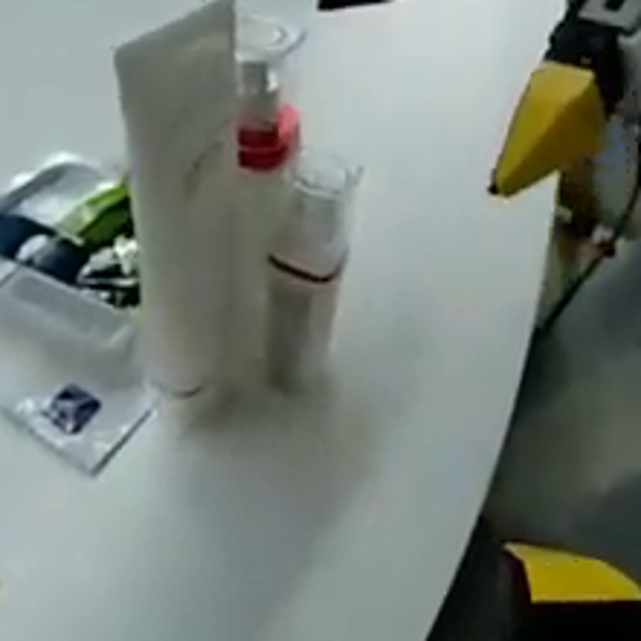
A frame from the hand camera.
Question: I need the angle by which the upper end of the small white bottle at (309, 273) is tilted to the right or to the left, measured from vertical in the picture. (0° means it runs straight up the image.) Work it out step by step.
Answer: Ends: upper (324, 156); lower (289, 390)
Result: 9° to the right

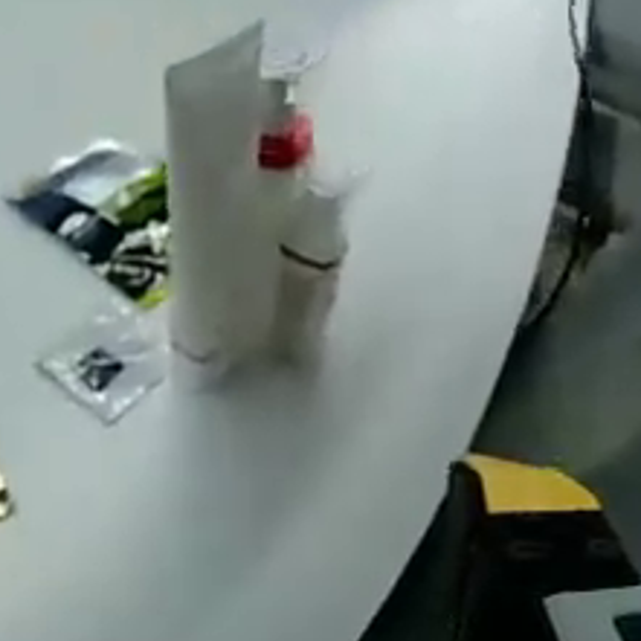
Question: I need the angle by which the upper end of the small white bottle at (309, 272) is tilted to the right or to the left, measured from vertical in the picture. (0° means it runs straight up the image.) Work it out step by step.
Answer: Ends: upper (321, 182); lower (293, 361)
Result: 9° to the right

